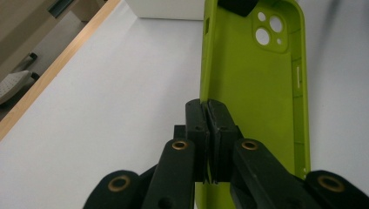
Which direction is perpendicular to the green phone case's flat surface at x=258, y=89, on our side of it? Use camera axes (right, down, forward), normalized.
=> (0.13, -0.14, -0.98)
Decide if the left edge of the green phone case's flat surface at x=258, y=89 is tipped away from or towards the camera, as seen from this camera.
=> Towards
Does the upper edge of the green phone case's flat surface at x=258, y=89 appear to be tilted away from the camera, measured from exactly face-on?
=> Yes
